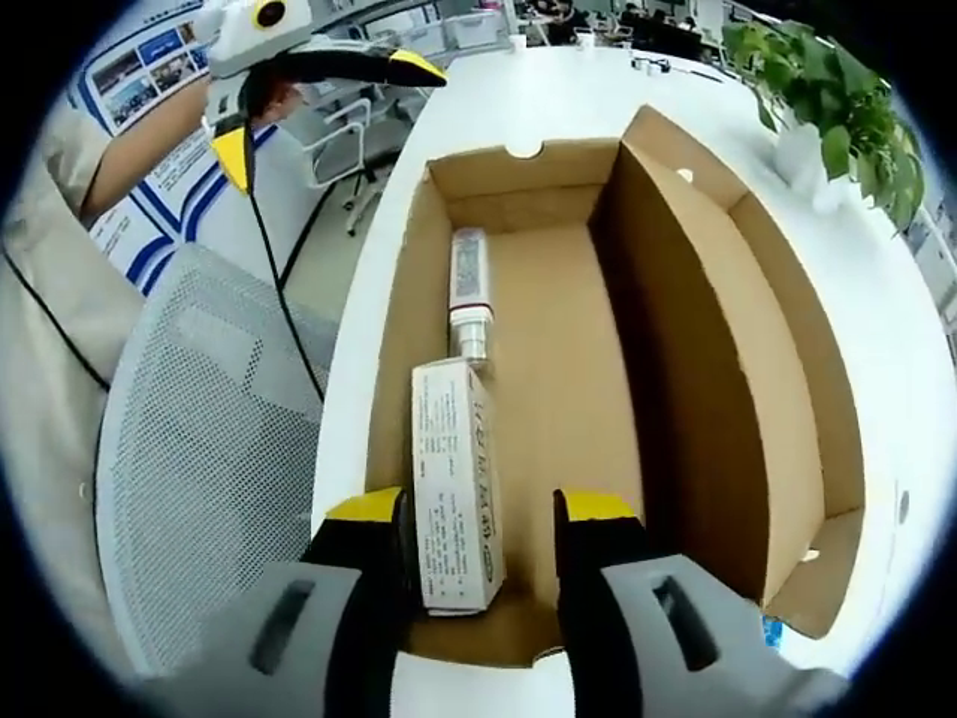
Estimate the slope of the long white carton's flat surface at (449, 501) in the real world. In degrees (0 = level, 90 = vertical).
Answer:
6°
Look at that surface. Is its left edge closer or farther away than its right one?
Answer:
Farther away
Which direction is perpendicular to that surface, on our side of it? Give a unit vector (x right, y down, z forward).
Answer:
[-0.15, -0.52, -0.84]
